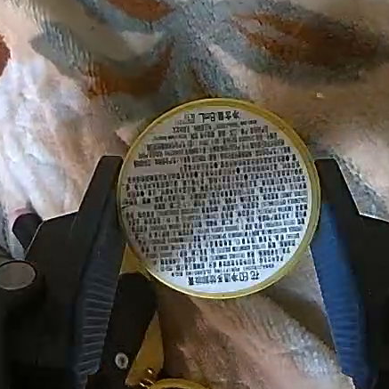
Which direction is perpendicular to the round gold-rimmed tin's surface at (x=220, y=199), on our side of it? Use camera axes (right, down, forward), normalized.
(-0.20, -0.01, -0.98)
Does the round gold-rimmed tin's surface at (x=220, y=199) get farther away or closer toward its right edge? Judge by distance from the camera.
closer
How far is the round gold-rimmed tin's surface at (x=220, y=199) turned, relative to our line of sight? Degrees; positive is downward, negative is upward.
0
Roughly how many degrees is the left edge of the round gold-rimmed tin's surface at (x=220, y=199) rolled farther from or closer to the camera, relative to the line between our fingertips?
farther by 9 degrees
